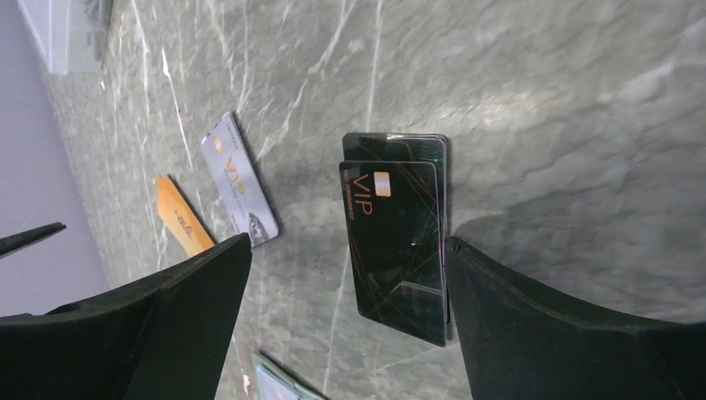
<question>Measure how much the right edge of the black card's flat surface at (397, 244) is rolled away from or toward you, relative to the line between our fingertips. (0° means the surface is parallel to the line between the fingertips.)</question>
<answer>Toward by 40 deg.</answer>
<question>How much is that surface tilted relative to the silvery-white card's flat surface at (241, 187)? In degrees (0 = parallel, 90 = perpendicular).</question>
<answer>1 deg.</answer>
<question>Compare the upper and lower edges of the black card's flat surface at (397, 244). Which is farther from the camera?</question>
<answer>Lower.</answer>
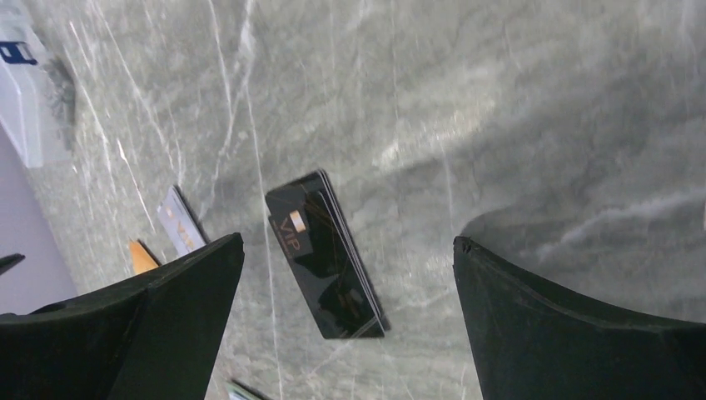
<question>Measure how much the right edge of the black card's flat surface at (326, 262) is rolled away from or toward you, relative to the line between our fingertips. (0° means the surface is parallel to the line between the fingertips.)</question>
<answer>Toward by 34 deg.</answer>
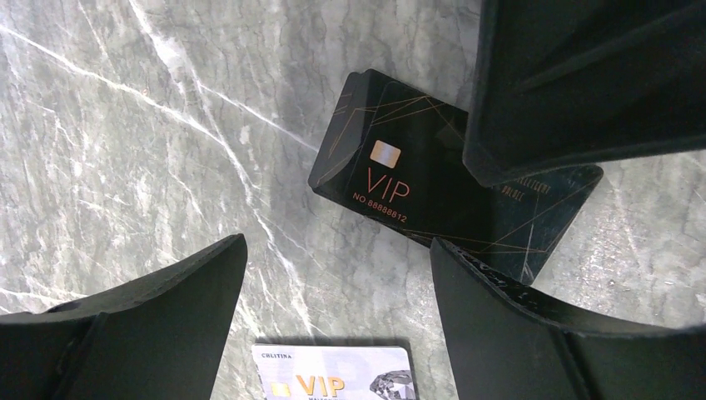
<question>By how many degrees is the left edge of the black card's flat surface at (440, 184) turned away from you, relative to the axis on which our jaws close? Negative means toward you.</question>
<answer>17</answer>
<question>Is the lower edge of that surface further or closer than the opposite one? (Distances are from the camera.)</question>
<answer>Further.</answer>
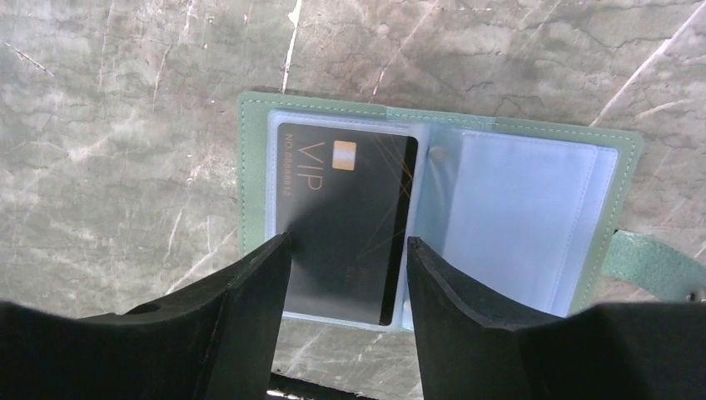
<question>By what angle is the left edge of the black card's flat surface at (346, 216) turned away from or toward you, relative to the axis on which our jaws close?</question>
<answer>Away by 5 deg.</answer>
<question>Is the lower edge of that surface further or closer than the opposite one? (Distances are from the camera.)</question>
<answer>Further.</answer>
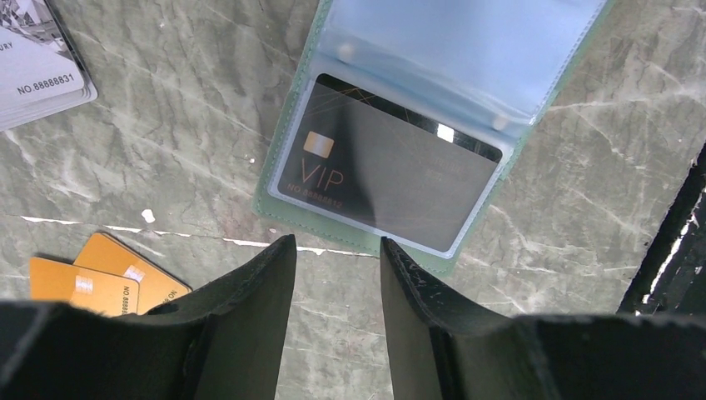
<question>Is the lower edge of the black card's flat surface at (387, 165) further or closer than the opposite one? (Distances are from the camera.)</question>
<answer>Further.</answer>
